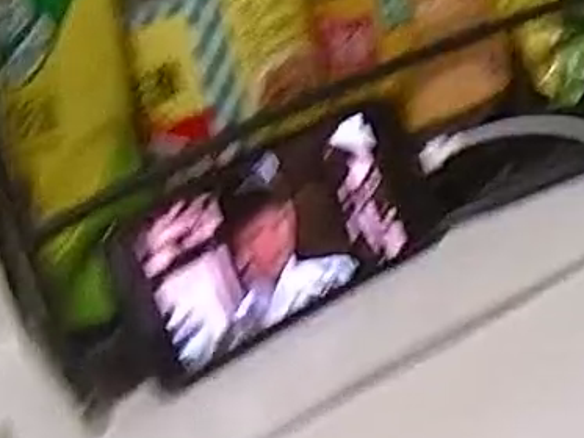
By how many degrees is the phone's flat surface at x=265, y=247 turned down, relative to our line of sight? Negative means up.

-8

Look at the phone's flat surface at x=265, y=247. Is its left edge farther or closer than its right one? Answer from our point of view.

closer

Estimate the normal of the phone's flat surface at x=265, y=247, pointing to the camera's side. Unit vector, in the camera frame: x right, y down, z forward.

x=0.23, y=-0.16, z=-0.96

